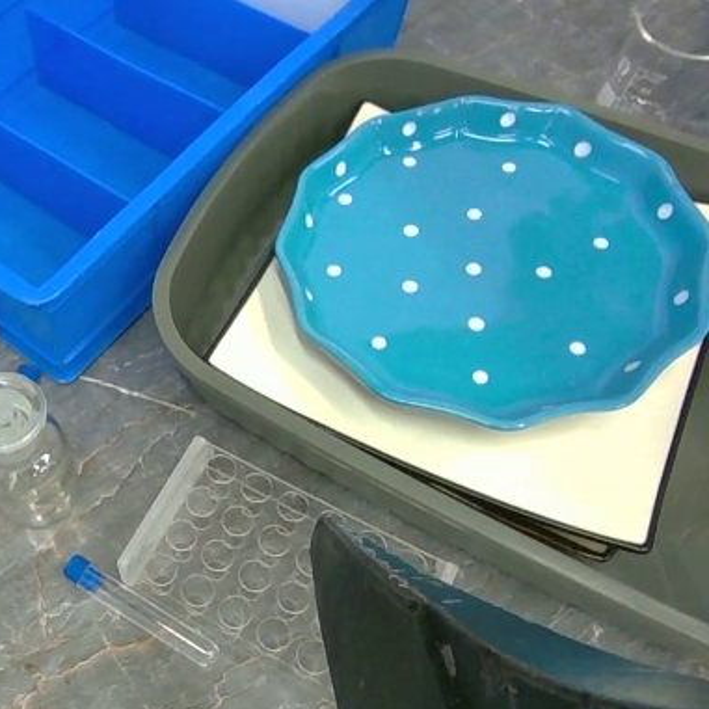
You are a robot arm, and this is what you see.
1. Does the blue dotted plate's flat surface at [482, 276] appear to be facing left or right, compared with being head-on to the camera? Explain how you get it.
Normal (right, down, forward): x=0.10, y=-0.52, z=-0.85
Result: right
